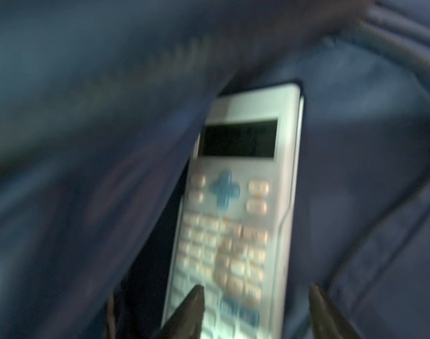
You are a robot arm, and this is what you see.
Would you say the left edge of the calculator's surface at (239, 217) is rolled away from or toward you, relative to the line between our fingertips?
away
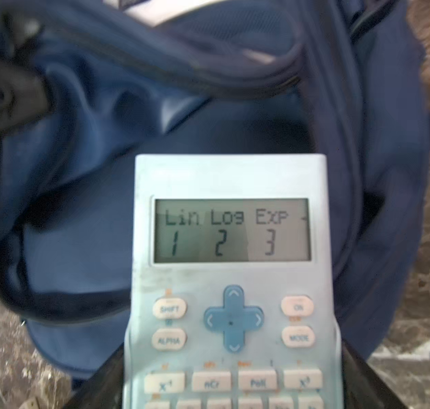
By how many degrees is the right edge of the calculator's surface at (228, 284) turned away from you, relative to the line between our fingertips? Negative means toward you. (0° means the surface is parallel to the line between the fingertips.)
-1
